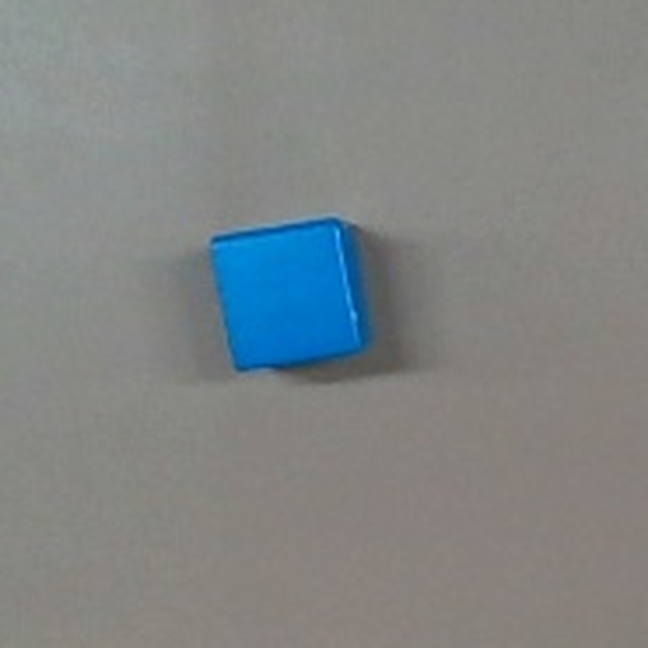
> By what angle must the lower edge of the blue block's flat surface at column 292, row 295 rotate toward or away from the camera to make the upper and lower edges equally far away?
Turn it 1 degree toward the camera
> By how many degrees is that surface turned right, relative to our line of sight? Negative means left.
-7
